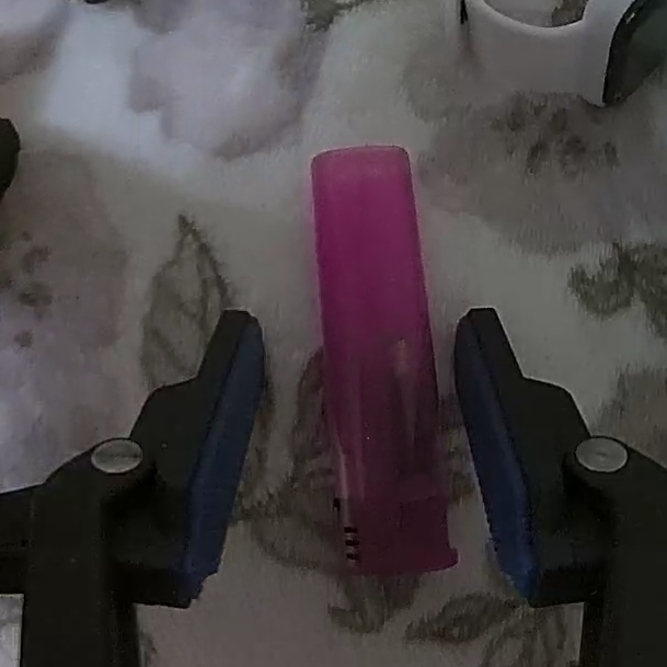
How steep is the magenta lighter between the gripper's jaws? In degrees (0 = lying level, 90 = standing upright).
1 deg
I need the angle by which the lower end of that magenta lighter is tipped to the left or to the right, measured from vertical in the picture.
5 deg to the right
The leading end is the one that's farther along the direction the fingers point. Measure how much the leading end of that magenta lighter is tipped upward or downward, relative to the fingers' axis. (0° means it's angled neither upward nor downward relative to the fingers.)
53 deg upward
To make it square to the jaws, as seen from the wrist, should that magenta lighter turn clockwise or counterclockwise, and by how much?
Turn it 6 deg clockwise
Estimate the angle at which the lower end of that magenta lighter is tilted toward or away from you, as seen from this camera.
4 deg toward me
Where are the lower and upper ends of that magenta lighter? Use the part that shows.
<398, 574> and <361, 146>
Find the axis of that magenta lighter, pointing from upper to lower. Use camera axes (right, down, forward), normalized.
[0.07, 0.99, -0.11]
